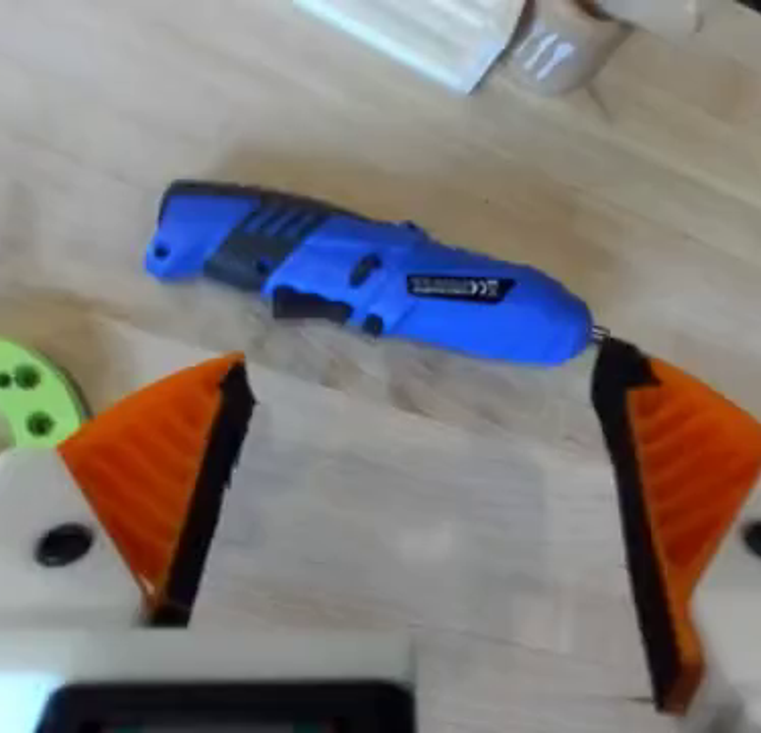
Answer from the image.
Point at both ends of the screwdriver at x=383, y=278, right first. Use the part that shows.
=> x=603, y=344 and x=156, y=211
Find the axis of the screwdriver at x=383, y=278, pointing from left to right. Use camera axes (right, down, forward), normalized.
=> (0.95, 0.26, 0.16)
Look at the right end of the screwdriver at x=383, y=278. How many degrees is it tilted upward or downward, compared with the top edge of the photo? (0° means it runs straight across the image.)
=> 17 degrees downward.
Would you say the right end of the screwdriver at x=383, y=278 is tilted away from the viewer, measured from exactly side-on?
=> Yes.
